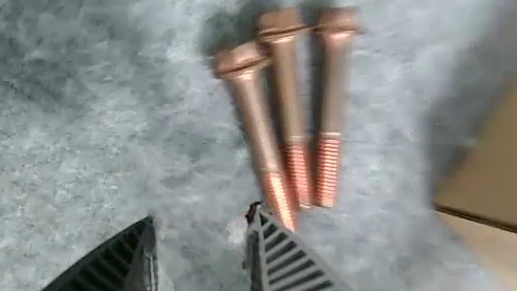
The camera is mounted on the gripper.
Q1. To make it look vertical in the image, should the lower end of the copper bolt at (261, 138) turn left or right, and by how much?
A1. Turn it 16° left

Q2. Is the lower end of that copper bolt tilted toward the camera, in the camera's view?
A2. No

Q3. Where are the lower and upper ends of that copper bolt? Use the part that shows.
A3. (287, 230) and (236, 46)

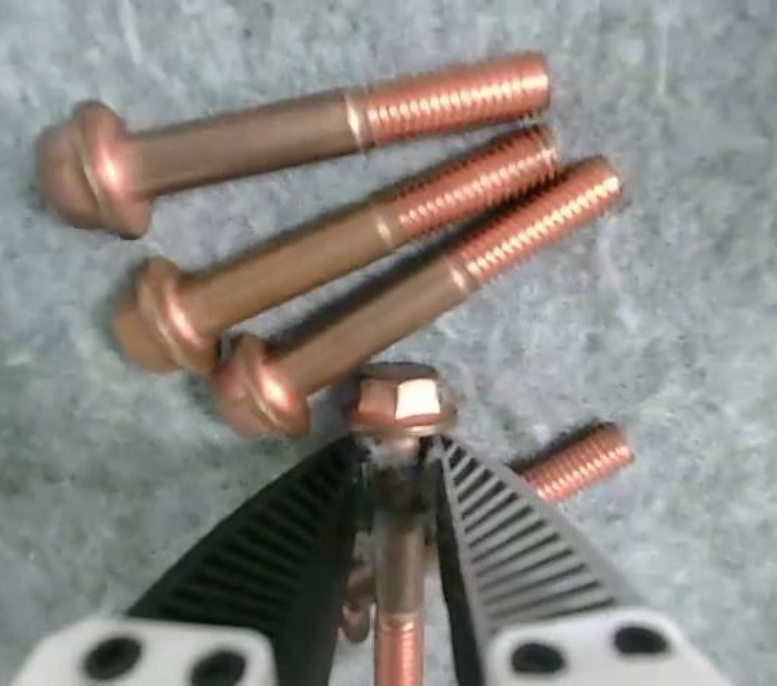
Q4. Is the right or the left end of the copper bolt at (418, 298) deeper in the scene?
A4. Left

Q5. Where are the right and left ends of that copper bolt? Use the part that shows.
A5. (615, 171) and (226, 421)

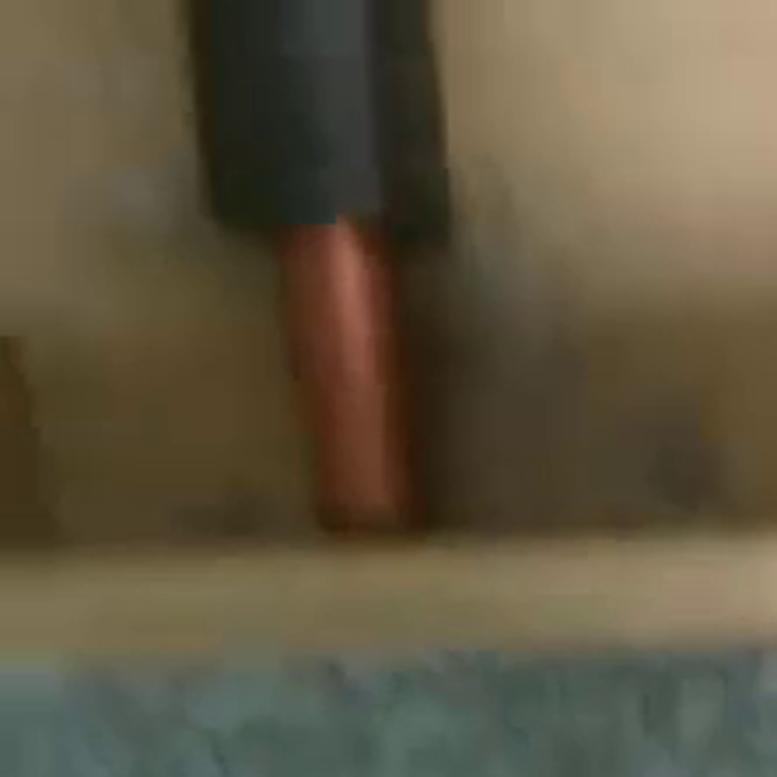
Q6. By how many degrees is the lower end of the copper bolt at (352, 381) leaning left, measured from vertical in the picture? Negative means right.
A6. -6

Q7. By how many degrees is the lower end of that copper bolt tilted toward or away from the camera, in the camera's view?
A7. 2° toward

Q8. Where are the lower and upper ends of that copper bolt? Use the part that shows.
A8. (370, 533) and (335, 221)

